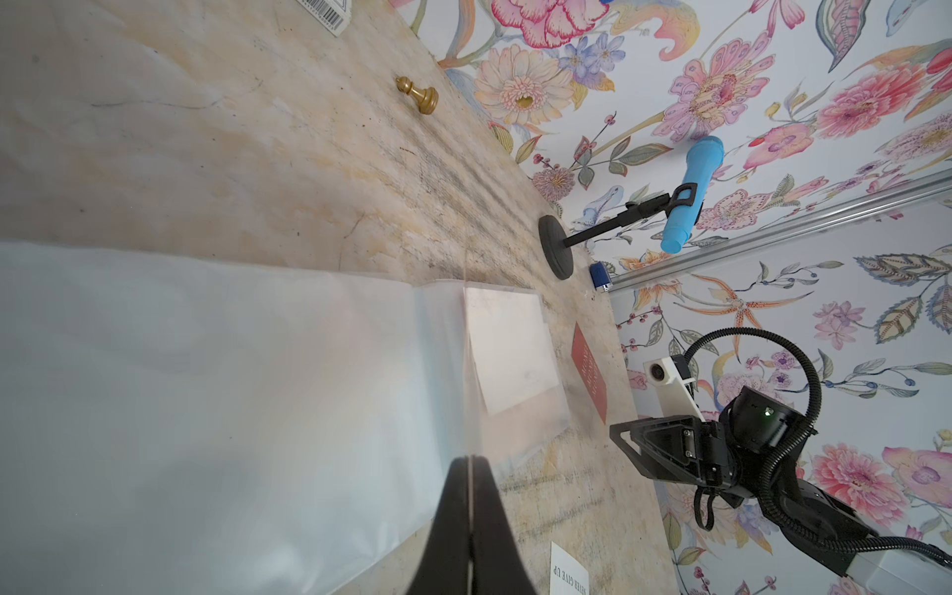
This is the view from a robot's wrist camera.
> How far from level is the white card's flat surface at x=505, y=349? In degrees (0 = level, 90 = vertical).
3 degrees.
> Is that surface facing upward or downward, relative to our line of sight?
Up.
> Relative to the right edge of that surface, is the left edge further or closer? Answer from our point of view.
Closer.
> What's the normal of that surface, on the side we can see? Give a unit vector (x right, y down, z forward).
x=0.79, y=-0.27, z=-0.55
